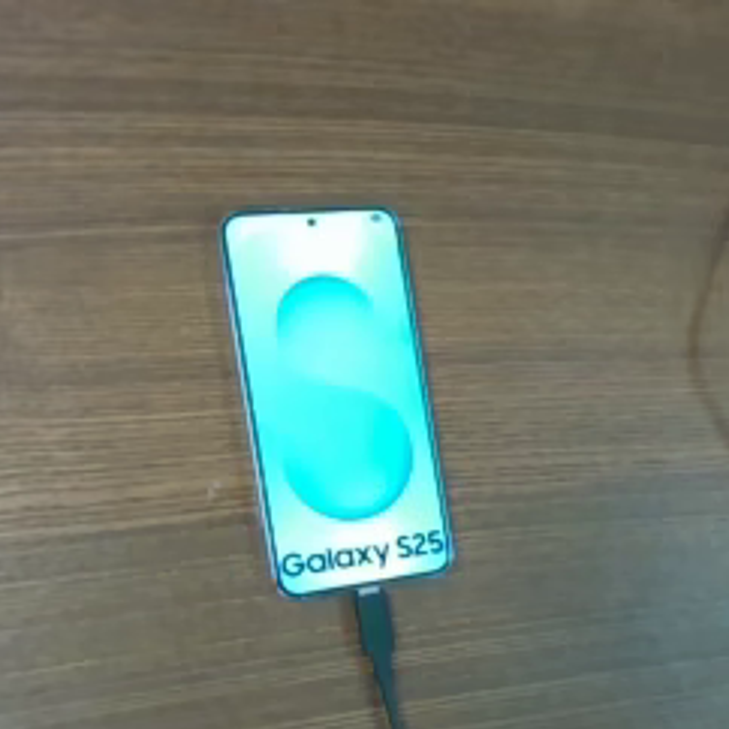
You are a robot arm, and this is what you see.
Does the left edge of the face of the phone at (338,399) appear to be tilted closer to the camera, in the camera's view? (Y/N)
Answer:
Y
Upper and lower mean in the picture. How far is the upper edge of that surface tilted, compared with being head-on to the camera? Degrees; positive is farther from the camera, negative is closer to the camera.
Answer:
11
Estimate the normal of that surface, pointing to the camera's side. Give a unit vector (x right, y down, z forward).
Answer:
[0.23, -0.22, -0.95]
